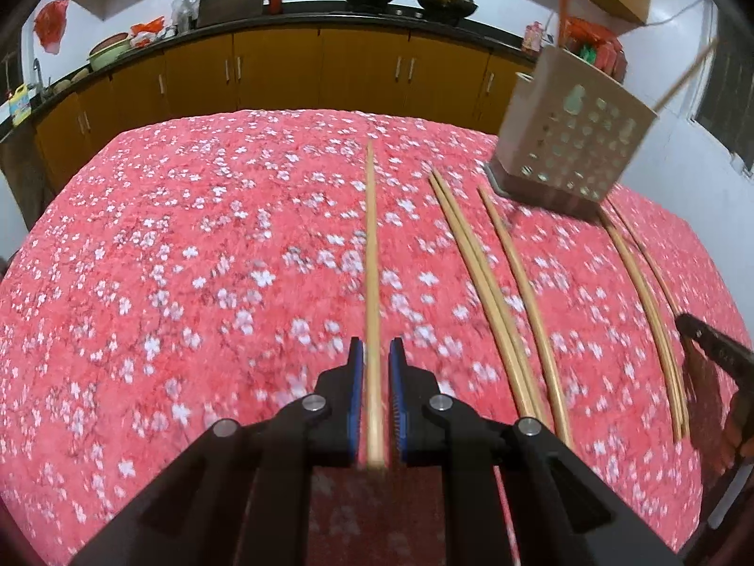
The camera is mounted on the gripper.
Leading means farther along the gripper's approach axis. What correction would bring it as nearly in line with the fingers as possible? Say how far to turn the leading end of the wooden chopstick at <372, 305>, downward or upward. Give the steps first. Ends: upper <370, 140>; lower <375, 468>
Axis, lower to upper (right, down, forward): x=-0.02, y=-0.79, z=0.61
Fingers: x=-0.01, y=-0.28, z=0.96
Result: turn it 36° downward
